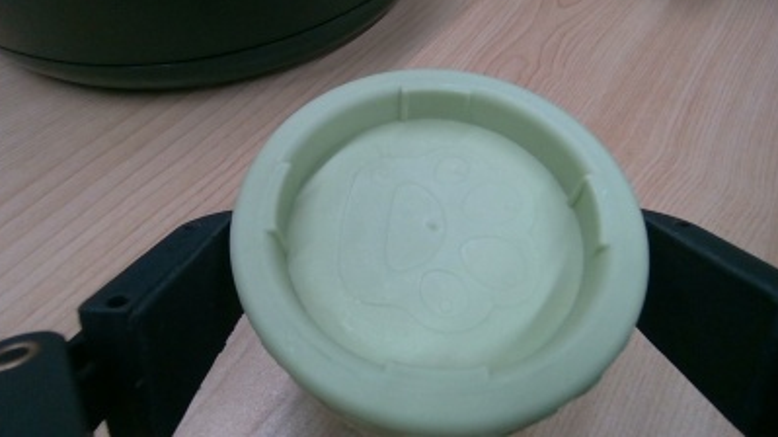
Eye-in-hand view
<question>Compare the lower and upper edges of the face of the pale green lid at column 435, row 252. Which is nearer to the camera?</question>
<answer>The lower edge.</answer>
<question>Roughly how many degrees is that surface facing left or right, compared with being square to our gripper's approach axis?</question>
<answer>1° left.</answer>
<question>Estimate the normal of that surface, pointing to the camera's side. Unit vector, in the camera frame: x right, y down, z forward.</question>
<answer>x=-0.01, y=-0.43, z=-0.90</answer>
